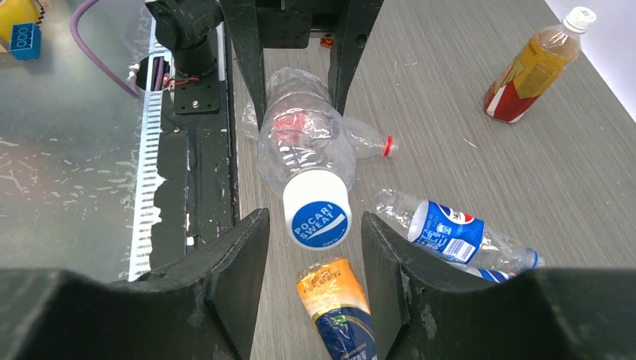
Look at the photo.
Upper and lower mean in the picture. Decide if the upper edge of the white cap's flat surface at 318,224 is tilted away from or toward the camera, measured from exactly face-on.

toward the camera

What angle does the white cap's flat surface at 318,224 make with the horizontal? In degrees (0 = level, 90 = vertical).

56°

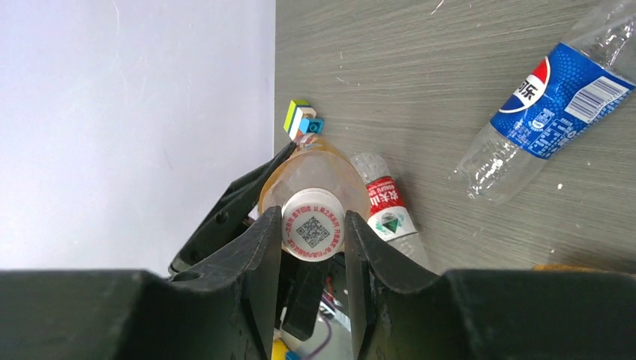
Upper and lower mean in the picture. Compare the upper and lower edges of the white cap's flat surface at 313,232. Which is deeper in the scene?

the lower edge

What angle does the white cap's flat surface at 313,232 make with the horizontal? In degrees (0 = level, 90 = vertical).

60°

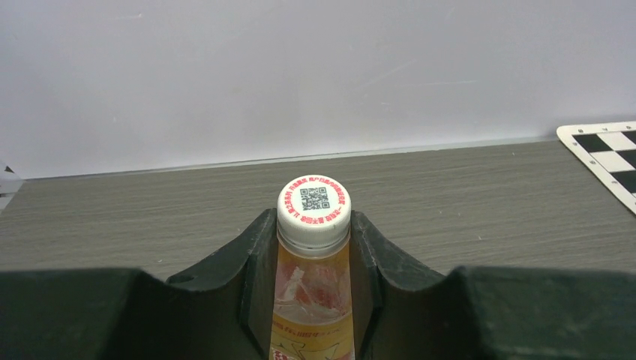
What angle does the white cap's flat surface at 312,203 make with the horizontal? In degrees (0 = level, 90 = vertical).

6°

